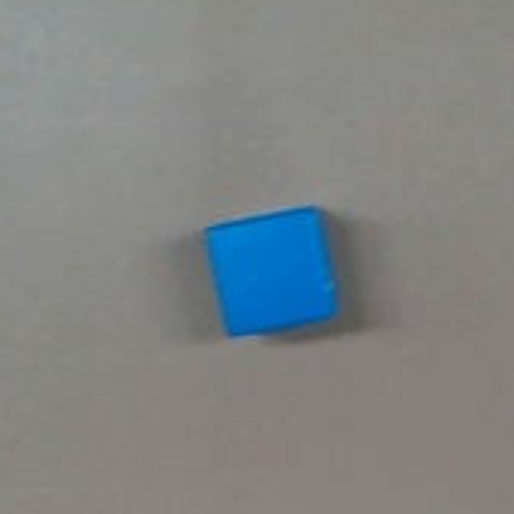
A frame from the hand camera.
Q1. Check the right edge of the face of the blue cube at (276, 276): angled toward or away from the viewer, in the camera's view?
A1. Toward the viewer.

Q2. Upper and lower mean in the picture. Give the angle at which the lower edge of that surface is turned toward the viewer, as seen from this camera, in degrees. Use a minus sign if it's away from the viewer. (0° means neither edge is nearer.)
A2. -6

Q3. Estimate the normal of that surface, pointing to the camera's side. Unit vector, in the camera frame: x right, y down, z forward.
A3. [-0.19, 0.09, -0.98]

